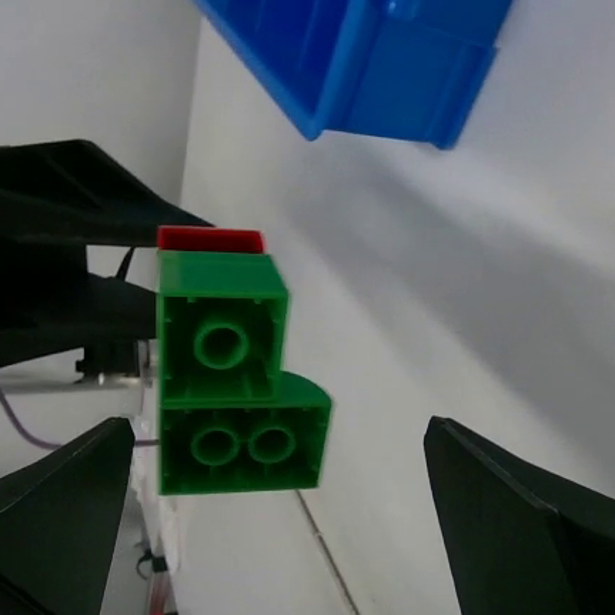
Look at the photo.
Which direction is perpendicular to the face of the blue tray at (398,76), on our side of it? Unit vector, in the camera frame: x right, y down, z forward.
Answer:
[0.43, 0.66, -0.62]
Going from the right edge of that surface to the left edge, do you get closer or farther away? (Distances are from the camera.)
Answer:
closer
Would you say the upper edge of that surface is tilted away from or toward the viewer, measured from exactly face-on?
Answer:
toward
